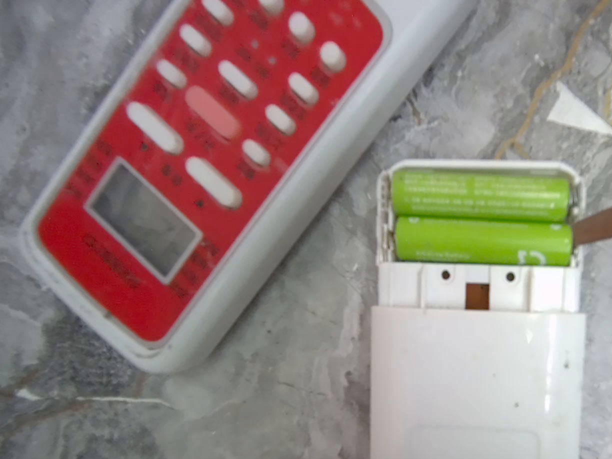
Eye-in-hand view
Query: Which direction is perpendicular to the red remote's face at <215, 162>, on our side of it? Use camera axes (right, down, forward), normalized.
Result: [-0.47, -0.13, -0.88]
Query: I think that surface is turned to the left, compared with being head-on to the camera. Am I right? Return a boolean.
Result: True
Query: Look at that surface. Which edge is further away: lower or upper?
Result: Upper
